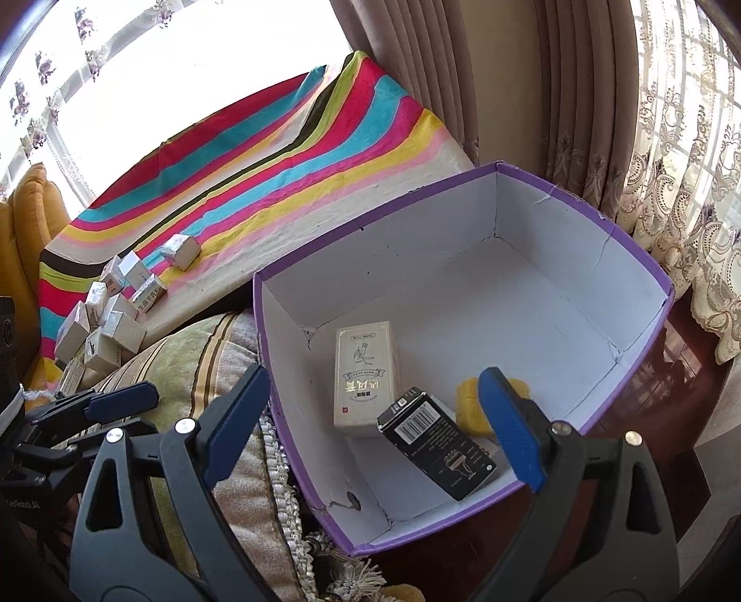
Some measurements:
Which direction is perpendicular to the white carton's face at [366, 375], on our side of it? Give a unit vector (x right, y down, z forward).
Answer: (-0.26, -0.59, -0.77)
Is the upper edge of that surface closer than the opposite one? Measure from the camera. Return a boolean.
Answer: False
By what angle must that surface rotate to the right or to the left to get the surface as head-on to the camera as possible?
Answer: Turn it right by 17 deg
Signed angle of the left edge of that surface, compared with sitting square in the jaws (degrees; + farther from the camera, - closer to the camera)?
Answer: 14
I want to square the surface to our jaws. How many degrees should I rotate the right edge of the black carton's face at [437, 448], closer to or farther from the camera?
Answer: Turn it closer to the camera by 1 deg
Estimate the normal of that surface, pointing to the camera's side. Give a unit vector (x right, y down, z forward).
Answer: (0.00, -0.16, -0.99)
